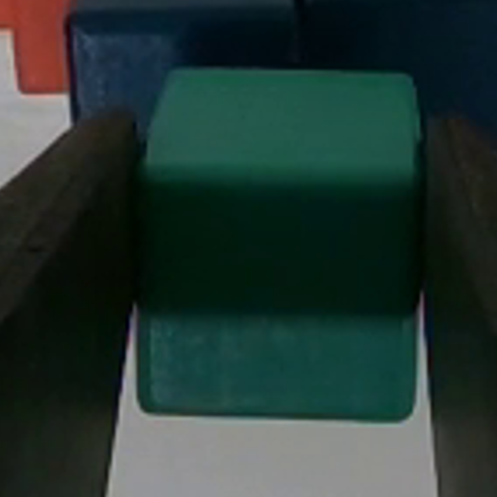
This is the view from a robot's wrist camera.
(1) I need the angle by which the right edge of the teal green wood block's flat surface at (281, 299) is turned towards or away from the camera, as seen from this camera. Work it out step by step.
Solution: Normal (right, down, forward): [-0.07, 0.41, -0.91]
Result: towards by 3 degrees
